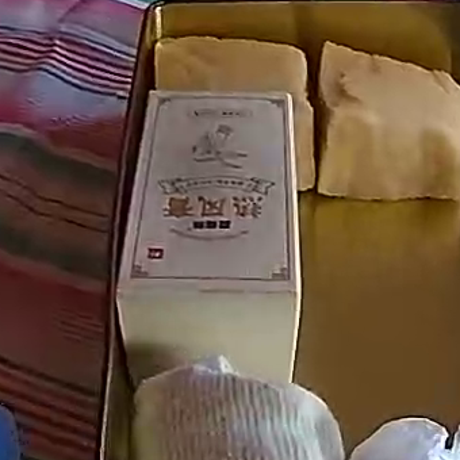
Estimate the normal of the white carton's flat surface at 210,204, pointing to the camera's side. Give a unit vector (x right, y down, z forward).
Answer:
x=-0.01, y=-0.71, z=-0.70
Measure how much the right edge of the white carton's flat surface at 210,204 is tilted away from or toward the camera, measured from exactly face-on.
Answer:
Toward by 2°
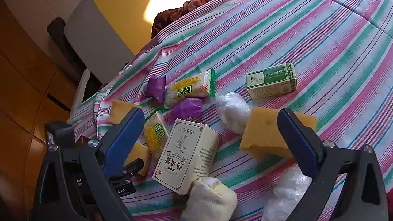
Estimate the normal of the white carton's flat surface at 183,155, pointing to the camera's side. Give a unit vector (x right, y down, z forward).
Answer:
x=-0.53, y=-0.42, z=-0.74
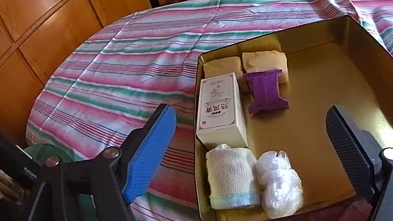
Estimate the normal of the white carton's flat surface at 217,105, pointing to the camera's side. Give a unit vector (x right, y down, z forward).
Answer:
x=-0.39, y=-0.62, z=-0.68
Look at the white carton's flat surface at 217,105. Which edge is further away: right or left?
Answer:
Left
